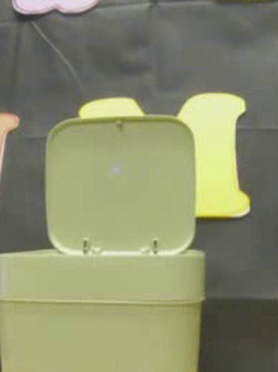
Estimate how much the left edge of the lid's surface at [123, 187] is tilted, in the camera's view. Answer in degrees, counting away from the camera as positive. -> 8
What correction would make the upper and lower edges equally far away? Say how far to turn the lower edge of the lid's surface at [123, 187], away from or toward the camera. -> Turn it away from the camera by 2 deg.
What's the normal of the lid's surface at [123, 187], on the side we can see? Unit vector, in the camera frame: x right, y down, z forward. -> [-0.10, -0.04, -0.99]
